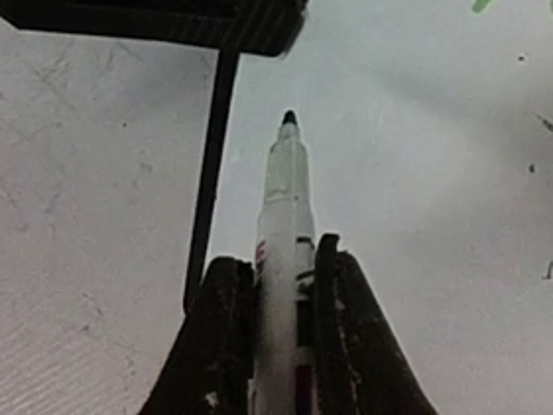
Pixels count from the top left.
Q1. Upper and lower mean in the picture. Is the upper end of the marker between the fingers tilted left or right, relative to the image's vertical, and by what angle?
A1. 2° right

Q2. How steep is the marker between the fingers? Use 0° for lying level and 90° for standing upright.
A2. 35°

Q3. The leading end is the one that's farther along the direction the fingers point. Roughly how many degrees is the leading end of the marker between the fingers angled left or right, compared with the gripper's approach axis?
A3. 2° right

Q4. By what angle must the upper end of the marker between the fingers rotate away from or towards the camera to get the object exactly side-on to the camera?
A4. turn it 55° towards the camera

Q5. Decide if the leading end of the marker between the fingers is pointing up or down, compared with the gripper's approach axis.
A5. down

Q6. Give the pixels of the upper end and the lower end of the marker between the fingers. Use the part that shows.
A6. (289, 113) and (281, 414)

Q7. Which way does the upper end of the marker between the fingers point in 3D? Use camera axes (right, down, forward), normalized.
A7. x=0.03, y=-0.56, z=0.83

